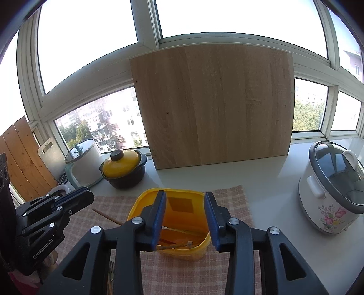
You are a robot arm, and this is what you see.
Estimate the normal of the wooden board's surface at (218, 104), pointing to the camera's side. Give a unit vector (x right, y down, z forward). x=-0.05, y=0.44, z=-0.90
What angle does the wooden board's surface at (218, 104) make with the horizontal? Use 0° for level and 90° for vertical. 83 degrees.
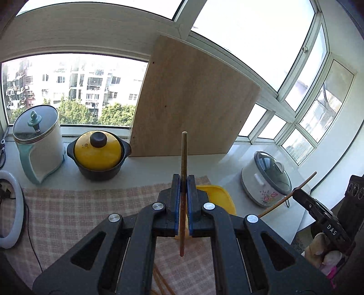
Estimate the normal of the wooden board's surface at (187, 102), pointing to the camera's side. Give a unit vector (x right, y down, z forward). x=0.44, y=0.61, z=-0.66
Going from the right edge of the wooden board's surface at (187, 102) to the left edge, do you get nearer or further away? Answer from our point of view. Nearer.
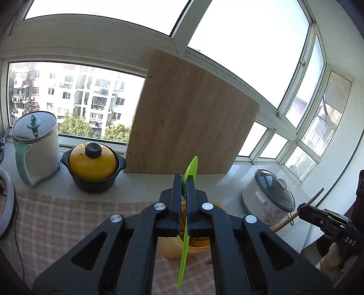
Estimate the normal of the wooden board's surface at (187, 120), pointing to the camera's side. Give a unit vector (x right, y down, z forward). x=0.42, y=0.50, z=-0.76
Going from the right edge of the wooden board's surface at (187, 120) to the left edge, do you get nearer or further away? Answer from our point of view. Nearer.
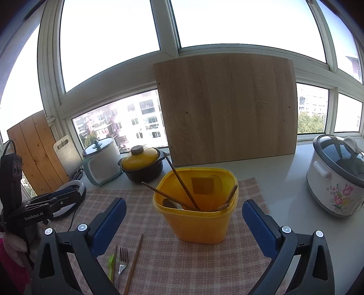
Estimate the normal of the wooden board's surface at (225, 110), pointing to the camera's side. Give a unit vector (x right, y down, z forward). x=-0.11, y=0.34, z=-0.93
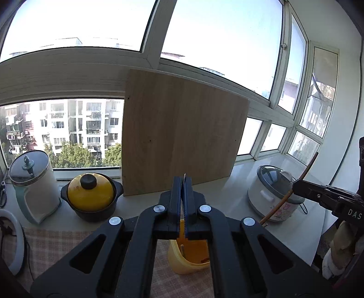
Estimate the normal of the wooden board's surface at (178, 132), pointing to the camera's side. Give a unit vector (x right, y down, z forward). x=0.50, y=0.37, z=-0.78
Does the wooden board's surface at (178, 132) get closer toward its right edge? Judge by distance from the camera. No.
